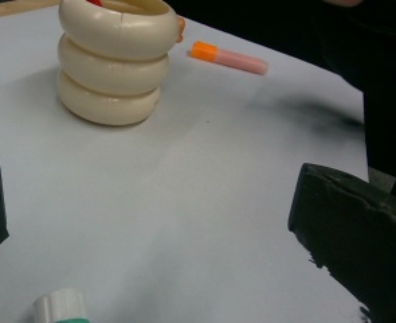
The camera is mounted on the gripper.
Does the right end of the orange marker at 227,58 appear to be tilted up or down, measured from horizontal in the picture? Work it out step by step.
Ends: right 267,69; left 189,47
Result: down
